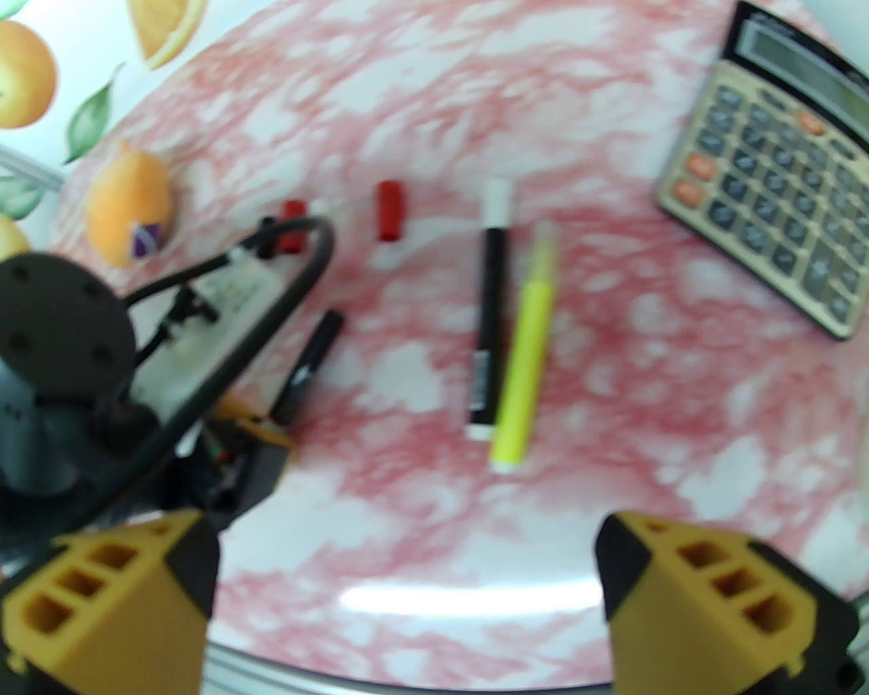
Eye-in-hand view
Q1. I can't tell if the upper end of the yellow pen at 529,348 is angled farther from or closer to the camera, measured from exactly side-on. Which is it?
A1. farther

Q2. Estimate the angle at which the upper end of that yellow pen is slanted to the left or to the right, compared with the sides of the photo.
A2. 10 degrees right

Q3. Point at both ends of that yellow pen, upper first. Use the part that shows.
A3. 548,221 and 502,473

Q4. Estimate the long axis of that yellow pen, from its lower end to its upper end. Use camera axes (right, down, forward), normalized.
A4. x=0.21, y=-0.97, z=0.10

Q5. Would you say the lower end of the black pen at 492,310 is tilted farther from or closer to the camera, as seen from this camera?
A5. closer

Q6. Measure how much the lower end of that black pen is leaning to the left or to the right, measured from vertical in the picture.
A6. 4 degrees left

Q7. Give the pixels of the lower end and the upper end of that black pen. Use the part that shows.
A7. 480,440 and 498,179

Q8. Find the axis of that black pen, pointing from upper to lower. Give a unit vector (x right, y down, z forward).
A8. x=-0.10, y=0.98, z=-0.15

